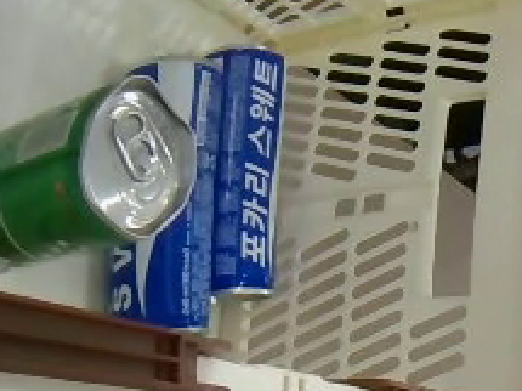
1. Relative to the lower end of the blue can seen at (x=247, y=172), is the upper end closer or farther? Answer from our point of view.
Farther.
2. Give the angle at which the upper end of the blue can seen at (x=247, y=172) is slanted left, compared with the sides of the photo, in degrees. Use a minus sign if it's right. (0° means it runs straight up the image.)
-4
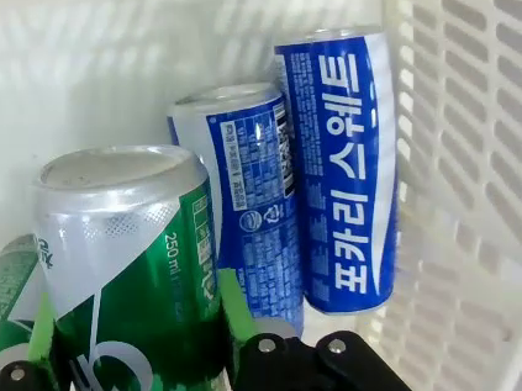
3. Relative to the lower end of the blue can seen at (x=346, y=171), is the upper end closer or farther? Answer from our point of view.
Closer.
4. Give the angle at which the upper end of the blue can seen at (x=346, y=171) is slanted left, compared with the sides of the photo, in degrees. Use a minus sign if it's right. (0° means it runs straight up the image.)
4
